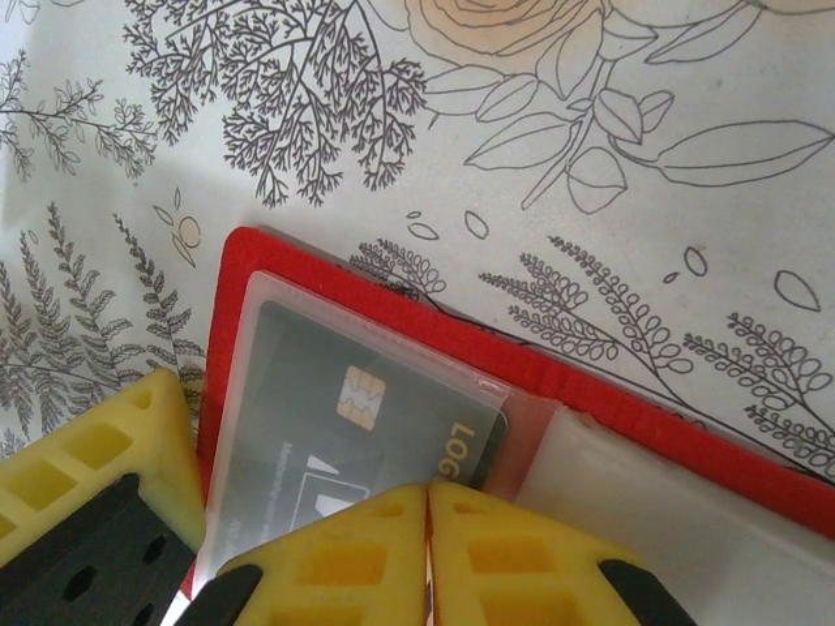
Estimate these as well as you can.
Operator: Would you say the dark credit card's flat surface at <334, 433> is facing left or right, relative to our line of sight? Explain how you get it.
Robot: Normal (right, down, forward): x=-0.45, y=0.19, z=-0.87
Result: Left.
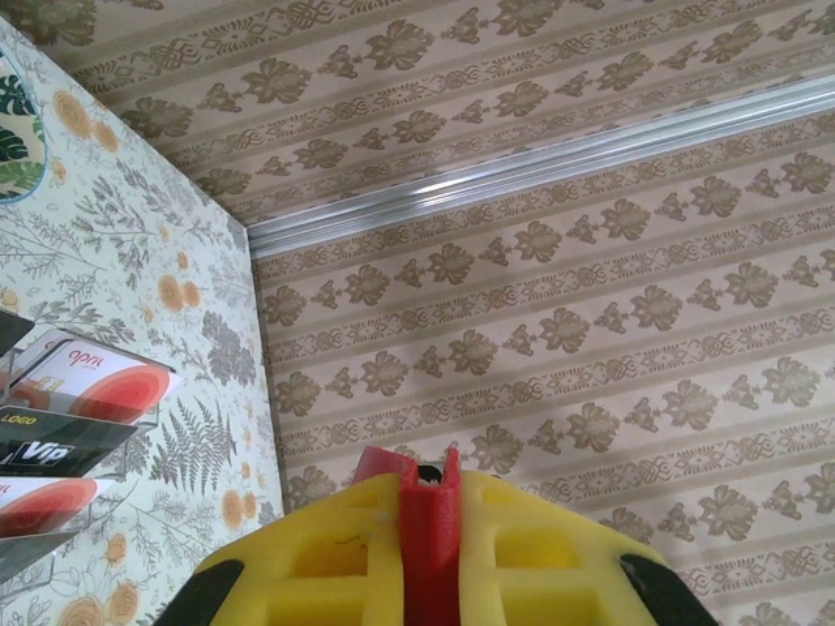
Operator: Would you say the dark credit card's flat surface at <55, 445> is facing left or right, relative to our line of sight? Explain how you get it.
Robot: Normal (right, down, forward): x=0.66, y=0.67, z=-0.34
Result: Right.
